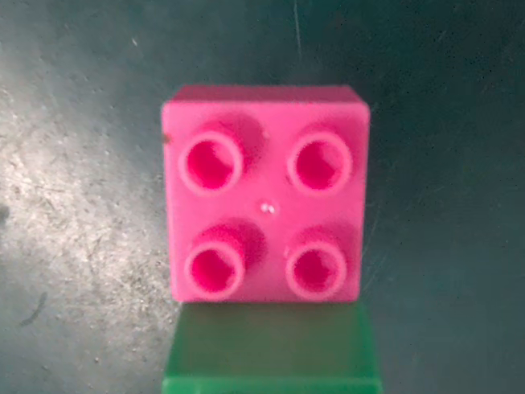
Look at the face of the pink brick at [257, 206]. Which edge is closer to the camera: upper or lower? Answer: The upper edge
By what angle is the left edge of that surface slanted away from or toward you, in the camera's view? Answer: Toward me by 1°
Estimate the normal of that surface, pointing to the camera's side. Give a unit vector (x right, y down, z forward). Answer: x=0.03, y=0.23, z=-0.97
